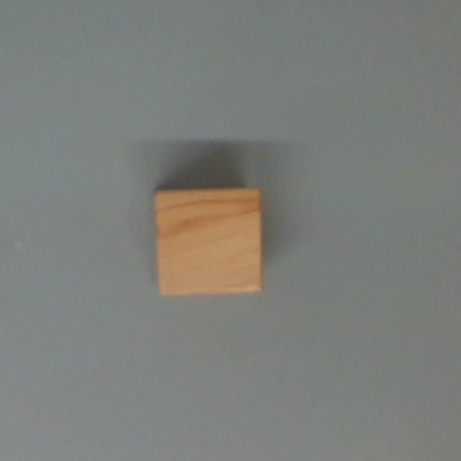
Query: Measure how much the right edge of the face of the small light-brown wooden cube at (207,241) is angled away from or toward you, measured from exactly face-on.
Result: Away by 5°.
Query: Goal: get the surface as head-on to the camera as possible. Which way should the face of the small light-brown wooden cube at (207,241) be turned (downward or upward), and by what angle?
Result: Turn it up by 4°.
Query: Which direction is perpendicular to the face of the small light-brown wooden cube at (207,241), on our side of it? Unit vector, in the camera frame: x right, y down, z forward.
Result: [0.11, 0.06, -0.99]
